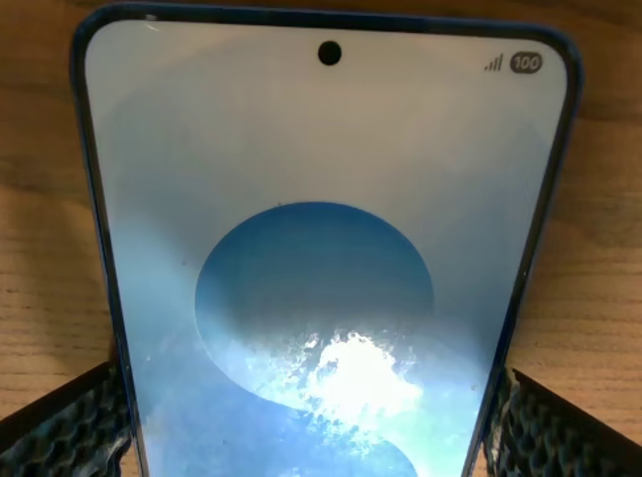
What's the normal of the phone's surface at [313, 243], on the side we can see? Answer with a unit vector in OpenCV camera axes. x=0.04, y=0.37, z=-0.93
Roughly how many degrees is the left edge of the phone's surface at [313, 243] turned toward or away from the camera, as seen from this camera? 1° toward the camera
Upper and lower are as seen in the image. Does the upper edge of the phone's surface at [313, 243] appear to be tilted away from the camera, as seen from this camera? no
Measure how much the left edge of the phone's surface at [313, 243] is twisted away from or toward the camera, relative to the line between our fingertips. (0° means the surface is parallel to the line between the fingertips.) 1° toward the camera
